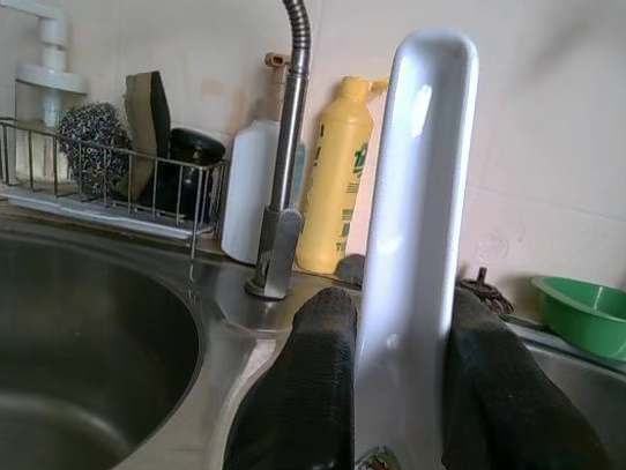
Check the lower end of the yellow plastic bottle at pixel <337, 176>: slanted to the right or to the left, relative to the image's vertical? left
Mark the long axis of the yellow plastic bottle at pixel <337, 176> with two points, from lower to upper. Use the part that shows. <316, 272> and <358, 73>
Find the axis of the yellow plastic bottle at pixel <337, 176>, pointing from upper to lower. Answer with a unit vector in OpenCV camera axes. (-0.20, 0.97, 0.16)
